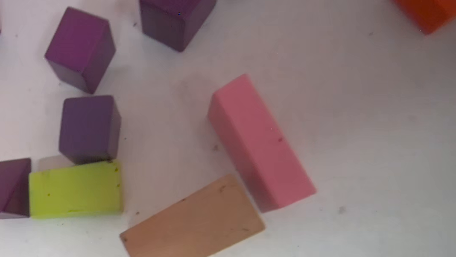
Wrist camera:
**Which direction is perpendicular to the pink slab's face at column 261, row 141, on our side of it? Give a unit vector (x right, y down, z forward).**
[0.13, -0.27, -0.95]

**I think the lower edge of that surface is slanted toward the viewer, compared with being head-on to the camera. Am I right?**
yes

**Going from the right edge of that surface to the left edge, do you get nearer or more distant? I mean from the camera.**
nearer

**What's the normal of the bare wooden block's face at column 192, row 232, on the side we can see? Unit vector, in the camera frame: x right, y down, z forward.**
[0.14, -0.27, -0.95]

